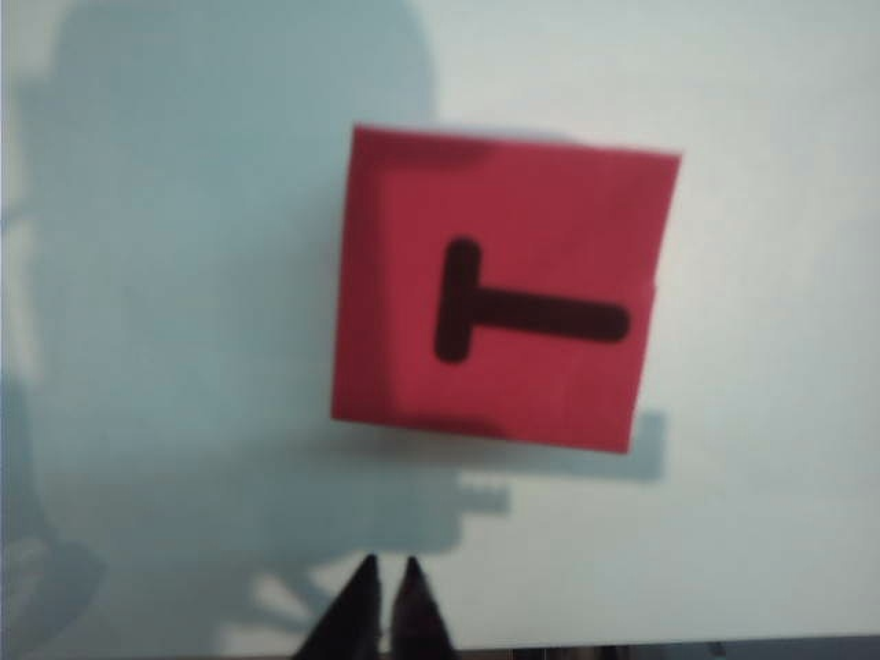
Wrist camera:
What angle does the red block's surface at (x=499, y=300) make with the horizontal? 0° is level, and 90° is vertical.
2 degrees
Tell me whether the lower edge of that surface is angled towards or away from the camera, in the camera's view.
away
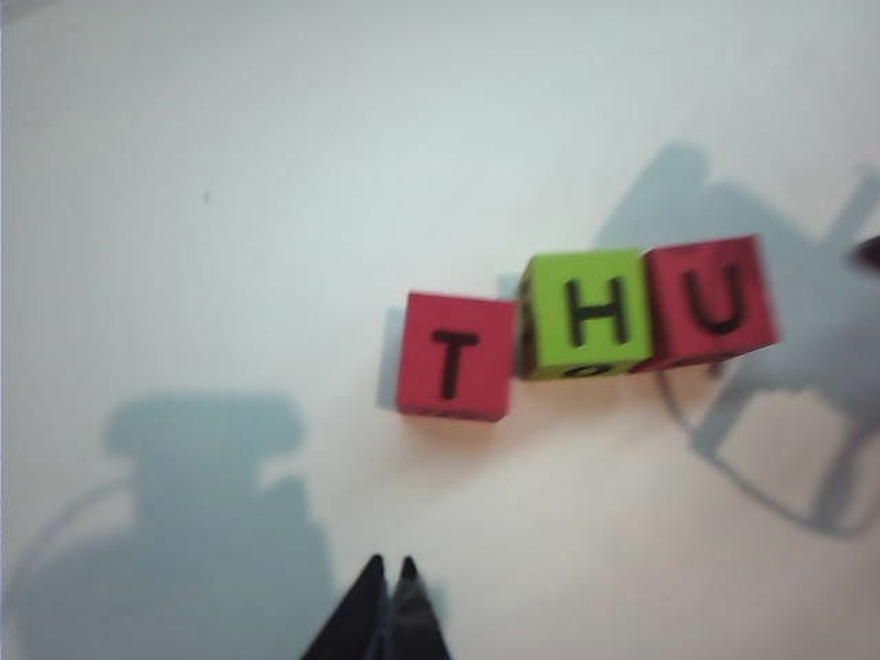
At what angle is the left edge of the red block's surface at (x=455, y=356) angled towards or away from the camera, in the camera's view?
2 degrees towards
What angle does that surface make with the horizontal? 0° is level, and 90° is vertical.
1 degree
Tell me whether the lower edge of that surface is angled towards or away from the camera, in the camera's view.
towards
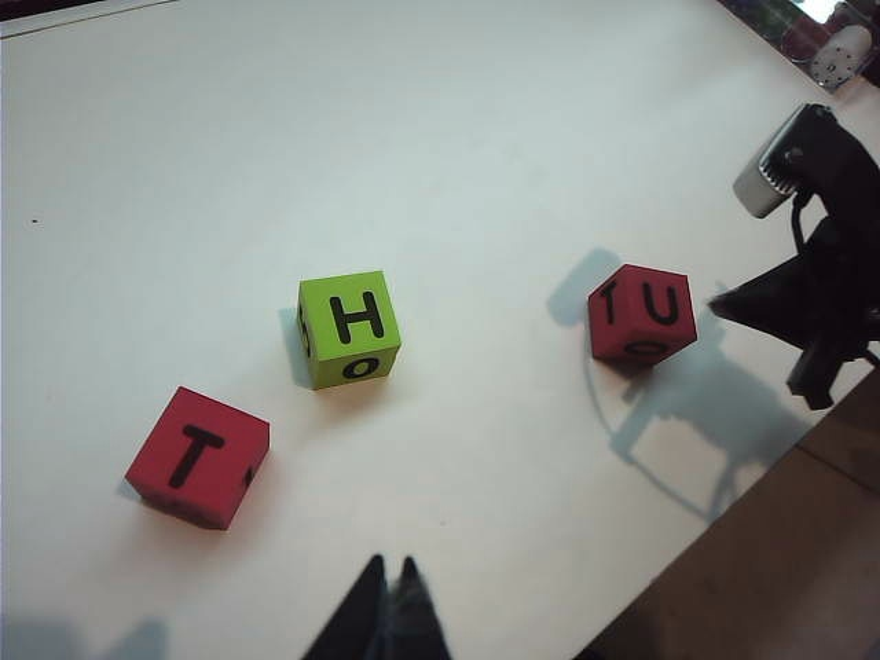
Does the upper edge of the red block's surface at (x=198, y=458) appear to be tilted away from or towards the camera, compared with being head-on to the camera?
away
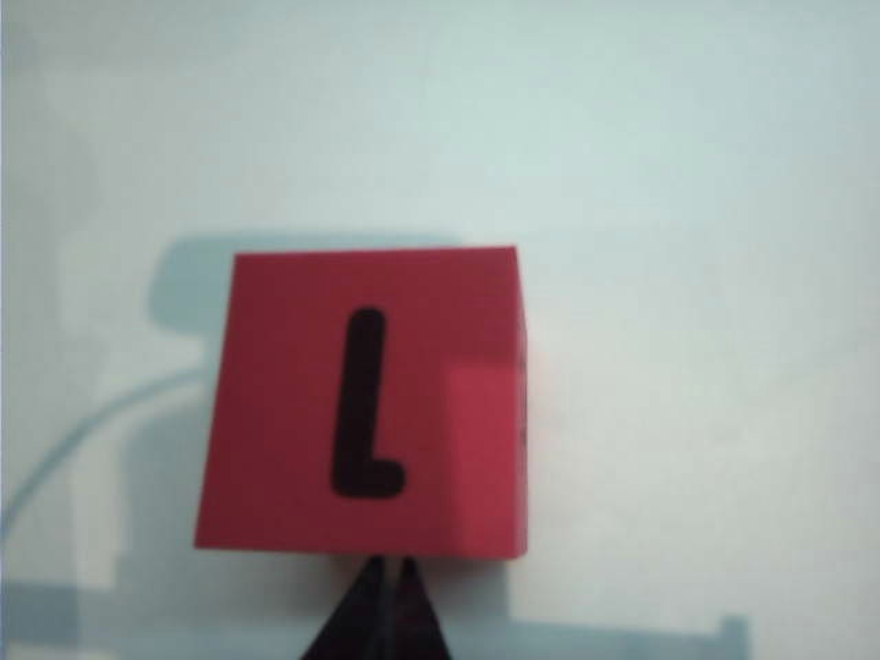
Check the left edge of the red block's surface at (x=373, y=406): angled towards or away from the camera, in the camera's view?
away
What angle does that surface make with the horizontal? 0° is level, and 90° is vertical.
8 degrees
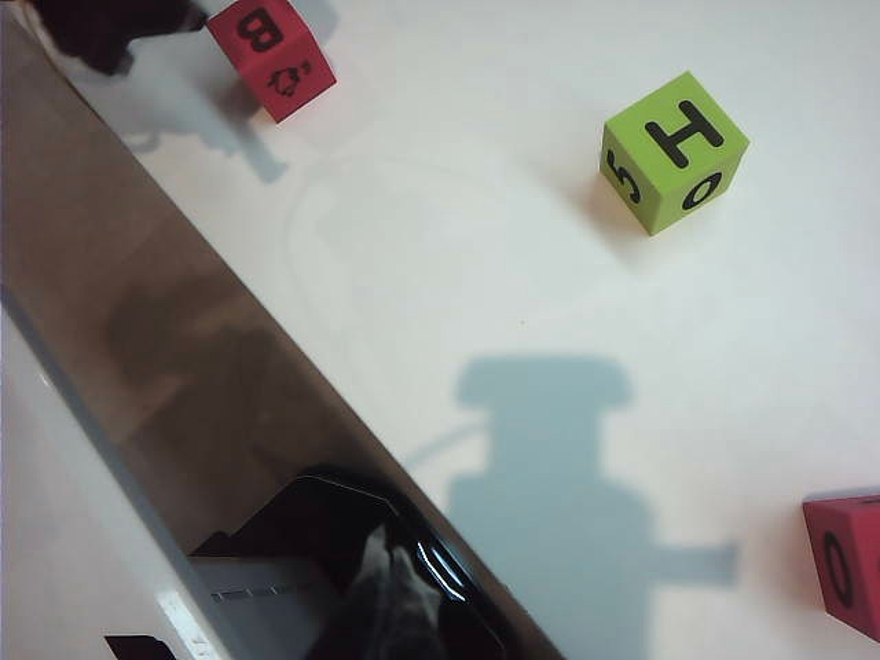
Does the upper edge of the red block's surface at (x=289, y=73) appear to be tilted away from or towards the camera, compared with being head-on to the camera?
towards
